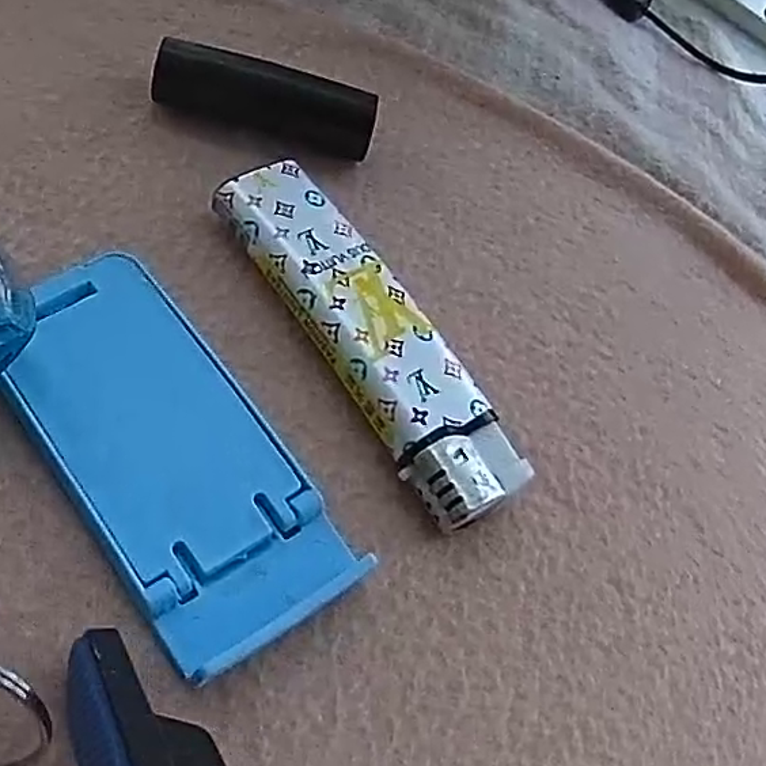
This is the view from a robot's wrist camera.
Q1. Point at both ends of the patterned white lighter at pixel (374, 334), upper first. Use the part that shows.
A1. (239, 168) and (494, 510)

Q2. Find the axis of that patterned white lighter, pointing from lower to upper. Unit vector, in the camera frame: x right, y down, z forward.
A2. [-0.58, -0.78, 0.24]

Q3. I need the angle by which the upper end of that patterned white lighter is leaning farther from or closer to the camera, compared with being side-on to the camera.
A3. farther by 18°

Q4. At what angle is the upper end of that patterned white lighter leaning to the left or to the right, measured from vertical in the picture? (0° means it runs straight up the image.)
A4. left by 37°

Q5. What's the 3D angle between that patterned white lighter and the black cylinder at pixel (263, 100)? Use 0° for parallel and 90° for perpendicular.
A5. 41°

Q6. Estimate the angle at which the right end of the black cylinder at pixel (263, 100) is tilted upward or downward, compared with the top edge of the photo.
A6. down by 19°

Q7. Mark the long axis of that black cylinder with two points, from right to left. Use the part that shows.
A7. (372, 140) and (152, 65)

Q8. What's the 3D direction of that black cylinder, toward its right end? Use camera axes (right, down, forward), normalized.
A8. [0.91, 0.36, 0.21]

